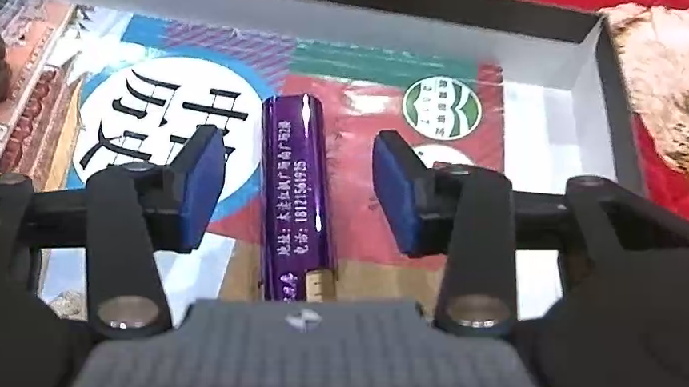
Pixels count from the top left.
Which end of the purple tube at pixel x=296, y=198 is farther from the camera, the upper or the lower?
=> upper
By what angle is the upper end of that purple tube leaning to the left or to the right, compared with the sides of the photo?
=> left by 3 degrees
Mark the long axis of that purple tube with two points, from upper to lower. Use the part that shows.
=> x=291, y=95 and x=301, y=301
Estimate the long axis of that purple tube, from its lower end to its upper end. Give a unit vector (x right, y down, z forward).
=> (-0.09, -0.84, 0.53)
